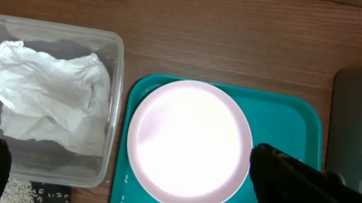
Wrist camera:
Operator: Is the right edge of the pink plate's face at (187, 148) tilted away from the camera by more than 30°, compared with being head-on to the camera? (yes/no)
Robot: no
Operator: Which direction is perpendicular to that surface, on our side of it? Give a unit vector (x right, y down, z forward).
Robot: (0.21, -0.02, -0.98)
